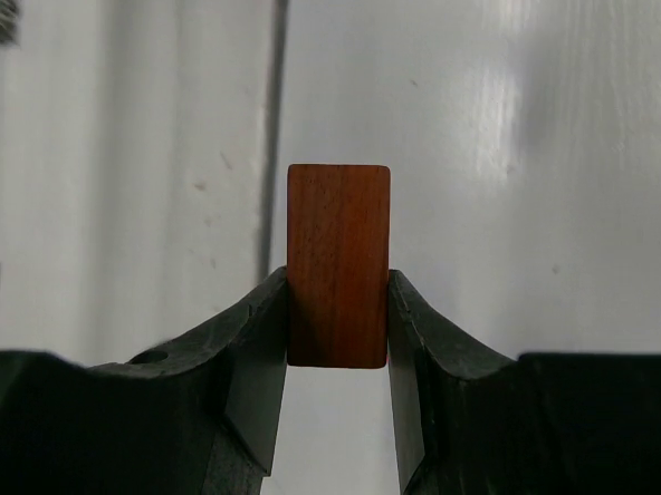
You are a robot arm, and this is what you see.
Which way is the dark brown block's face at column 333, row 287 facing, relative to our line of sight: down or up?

Down.

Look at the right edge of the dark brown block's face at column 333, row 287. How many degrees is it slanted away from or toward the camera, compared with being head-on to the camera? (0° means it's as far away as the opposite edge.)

Toward the camera by 5°.

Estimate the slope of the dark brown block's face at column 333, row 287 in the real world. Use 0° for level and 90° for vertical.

31°.

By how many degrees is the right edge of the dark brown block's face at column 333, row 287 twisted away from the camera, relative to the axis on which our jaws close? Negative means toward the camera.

-2

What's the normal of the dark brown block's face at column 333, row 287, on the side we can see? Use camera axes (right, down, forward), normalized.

(-0.10, 0.09, -0.99)

